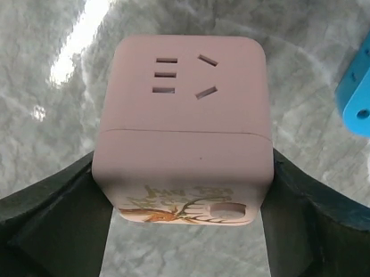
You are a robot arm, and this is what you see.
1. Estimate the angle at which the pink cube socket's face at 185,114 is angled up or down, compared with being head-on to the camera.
26° up.
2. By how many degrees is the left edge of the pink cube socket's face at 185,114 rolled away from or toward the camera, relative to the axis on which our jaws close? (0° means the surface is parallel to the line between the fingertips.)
0°.
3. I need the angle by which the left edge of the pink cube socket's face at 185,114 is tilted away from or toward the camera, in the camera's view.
3° away from the camera.
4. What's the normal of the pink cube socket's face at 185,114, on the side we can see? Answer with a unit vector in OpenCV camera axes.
[-0.05, -0.38, -0.93]
